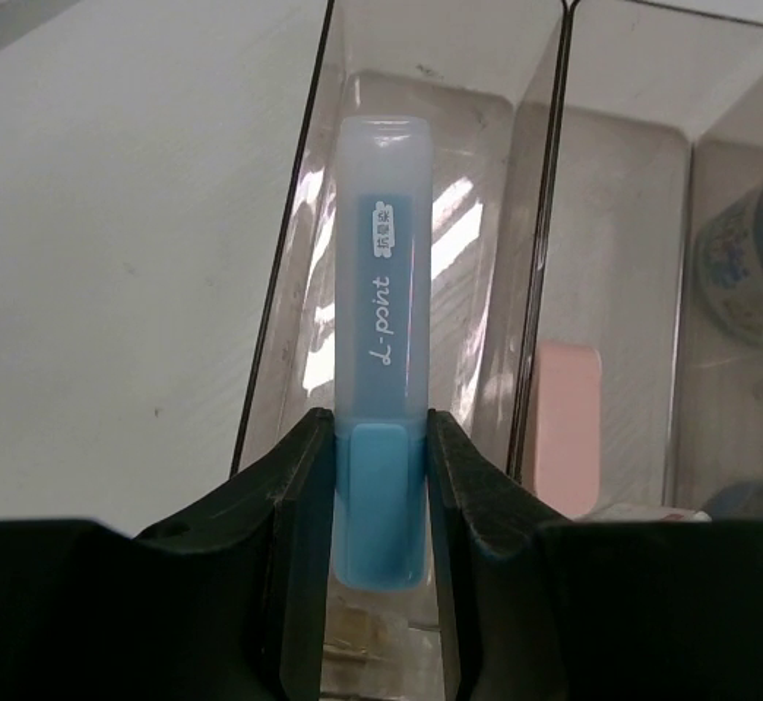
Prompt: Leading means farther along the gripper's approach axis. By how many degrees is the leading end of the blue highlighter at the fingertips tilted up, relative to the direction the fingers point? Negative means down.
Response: 39

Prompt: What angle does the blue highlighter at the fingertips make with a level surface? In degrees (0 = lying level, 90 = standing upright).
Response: 10 degrees

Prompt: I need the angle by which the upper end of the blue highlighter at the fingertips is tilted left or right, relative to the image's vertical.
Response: 1 degree right

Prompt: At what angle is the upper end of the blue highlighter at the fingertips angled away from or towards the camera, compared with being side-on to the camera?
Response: 0 degrees

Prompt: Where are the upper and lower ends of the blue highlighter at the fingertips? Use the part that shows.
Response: x=386, y=116 and x=379, y=590

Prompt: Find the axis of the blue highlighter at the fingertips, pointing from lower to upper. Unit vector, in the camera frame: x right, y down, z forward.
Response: [0.02, -1.00, 0.01]

